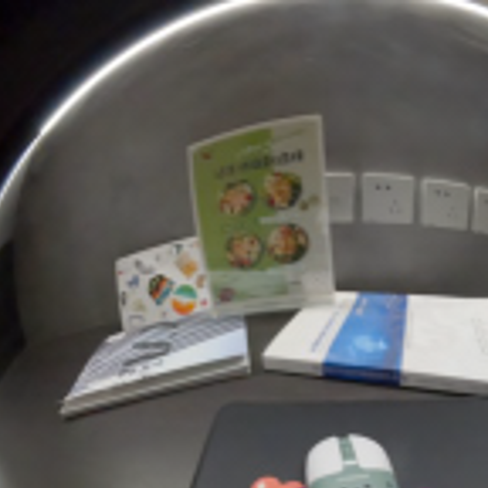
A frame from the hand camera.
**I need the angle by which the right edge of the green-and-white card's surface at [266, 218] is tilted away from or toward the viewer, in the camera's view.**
toward the viewer by 14 deg

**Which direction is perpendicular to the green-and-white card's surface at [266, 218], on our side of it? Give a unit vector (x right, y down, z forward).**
[-0.31, 0.16, -0.94]

